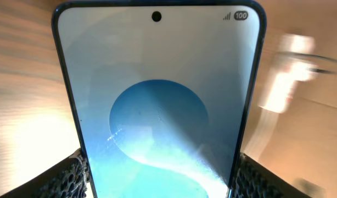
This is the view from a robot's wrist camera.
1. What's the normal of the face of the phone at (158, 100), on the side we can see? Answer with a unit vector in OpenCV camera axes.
x=0.00, y=0.37, z=-0.93
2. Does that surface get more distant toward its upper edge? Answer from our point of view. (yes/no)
no
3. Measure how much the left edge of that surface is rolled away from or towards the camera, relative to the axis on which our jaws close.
1 degree away from the camera
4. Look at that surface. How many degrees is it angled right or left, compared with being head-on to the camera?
3 degrees left
